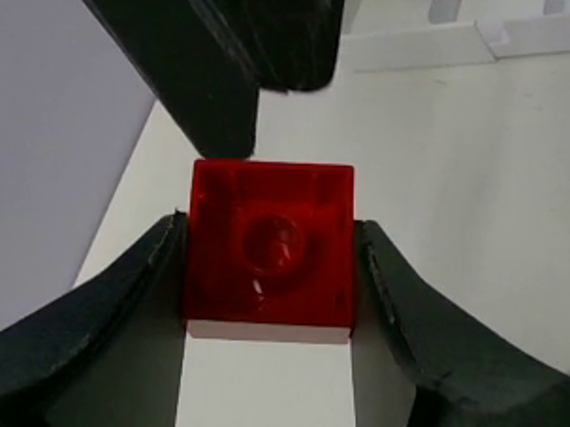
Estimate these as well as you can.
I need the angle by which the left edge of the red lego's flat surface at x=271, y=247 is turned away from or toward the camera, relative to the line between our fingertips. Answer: Away by 3°.
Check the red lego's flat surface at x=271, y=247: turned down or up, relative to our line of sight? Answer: Up.
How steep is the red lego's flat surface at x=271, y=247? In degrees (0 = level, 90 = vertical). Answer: 31°.
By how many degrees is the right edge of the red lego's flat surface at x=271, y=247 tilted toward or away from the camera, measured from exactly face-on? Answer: Toward by 5°.
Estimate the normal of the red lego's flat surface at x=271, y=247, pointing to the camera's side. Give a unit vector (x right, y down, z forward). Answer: x=-0.07, y=-0.31, z=-0.95
